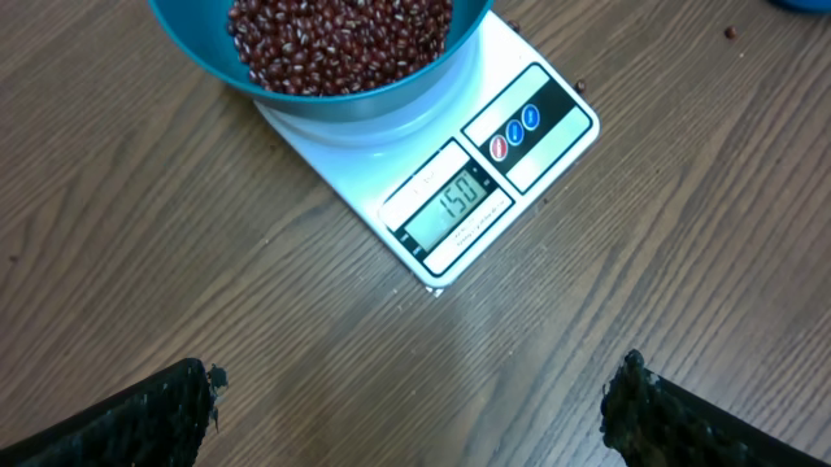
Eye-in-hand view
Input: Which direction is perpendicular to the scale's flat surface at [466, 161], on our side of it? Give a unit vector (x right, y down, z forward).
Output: [0.04, -0.10, -0.99]
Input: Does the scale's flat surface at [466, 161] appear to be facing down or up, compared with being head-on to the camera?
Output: Up.
